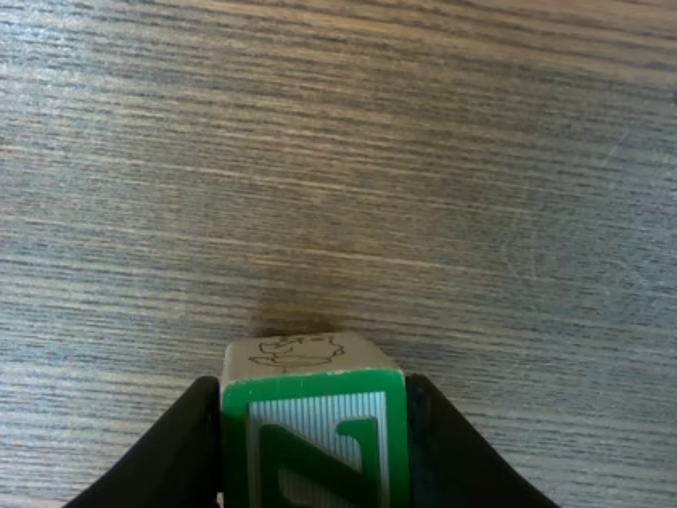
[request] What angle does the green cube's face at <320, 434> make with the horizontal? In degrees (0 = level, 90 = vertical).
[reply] 12 deg
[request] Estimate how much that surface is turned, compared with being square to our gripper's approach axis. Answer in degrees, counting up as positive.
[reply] 26
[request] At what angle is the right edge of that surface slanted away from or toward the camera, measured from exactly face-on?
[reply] Away by 5 deg
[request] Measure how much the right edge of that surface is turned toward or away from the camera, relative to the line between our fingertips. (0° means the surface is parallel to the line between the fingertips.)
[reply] Away by 4 deg
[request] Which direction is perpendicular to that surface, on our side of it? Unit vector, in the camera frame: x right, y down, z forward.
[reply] [0.12, 0.06, -0.99]
